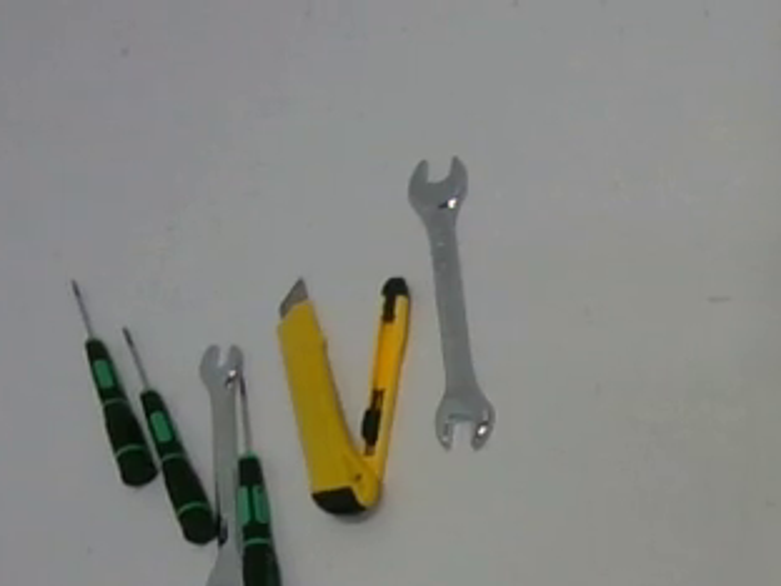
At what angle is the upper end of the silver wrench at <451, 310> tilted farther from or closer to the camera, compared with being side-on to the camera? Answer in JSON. {"direction": "farther", "degrees": 32}
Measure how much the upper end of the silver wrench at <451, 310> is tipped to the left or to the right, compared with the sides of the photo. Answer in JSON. {"direction": "left", "degrees": 7}
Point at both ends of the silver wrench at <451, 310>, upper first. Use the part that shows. <433, 159> and <468, 450>
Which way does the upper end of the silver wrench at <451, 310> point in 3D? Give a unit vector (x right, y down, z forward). x=-0.06, y=-0.84, z=0.53
